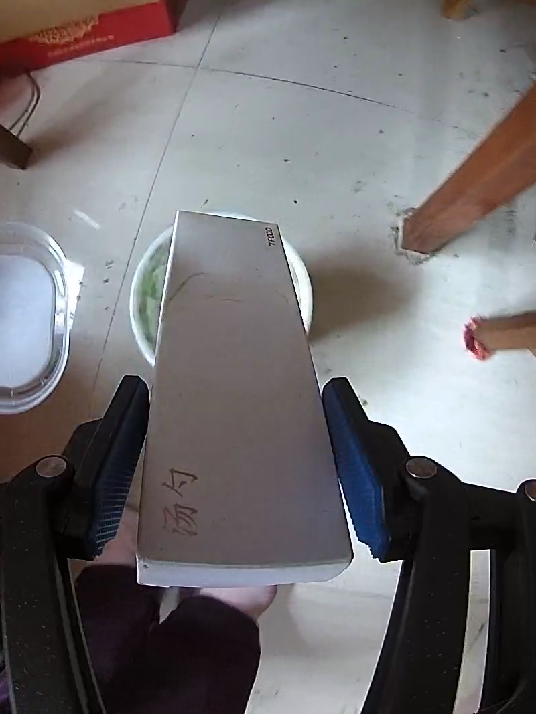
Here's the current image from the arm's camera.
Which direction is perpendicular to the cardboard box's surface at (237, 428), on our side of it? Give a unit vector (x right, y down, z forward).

[0.21, -0.65, -0.73]

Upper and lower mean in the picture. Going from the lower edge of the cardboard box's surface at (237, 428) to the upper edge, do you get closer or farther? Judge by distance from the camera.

farther

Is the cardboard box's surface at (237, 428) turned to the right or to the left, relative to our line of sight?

to the right

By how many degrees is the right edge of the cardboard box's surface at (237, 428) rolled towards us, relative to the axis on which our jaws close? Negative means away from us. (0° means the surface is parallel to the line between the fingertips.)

-8

